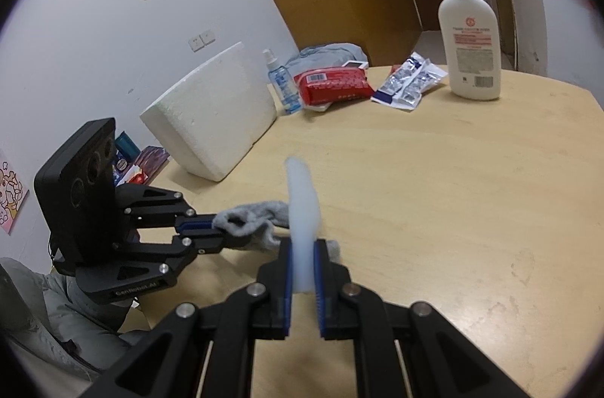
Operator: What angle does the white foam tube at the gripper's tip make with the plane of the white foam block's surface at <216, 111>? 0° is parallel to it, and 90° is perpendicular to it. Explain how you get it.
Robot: Ends: upper <300, 156>; lower <306, 292>
Axis, lower to upper (right, down, forward): (-0.03, -0.76, 0.64)
Other normal: (0.76, 0.20, -0.62)
Result: 35 deg.
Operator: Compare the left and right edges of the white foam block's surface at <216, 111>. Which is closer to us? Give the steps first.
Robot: Normal (right, down, forward): (0.76, 0.20, -0.62)
Result: Left.
